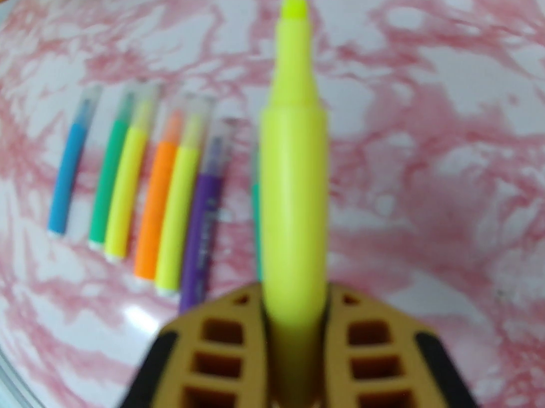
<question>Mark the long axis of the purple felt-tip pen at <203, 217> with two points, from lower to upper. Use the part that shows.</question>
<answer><190, 315> and <223, 117></answer>
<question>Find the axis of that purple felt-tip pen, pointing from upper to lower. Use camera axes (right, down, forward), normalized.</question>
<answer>(-0.13, 0.97, -0.19)</answer>
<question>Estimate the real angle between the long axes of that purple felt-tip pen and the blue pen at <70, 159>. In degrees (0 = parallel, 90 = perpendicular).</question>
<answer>2°</answer>
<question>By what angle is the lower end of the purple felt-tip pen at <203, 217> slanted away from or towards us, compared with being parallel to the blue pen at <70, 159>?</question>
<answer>Away by 1°</answer>
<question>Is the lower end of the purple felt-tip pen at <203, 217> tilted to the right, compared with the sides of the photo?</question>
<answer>No</answer>
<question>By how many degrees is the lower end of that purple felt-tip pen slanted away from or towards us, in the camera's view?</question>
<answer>Towards by 8°</answer>
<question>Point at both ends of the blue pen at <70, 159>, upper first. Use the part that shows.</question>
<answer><95, 84> and <55, 236></answer>
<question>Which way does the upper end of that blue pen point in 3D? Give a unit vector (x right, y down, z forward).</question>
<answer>(0.11, -0.97, 0.21)</answer>
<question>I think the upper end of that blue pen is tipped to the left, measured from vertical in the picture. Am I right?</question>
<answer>No</answer>
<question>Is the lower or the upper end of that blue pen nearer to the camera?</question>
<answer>Lower</answer>
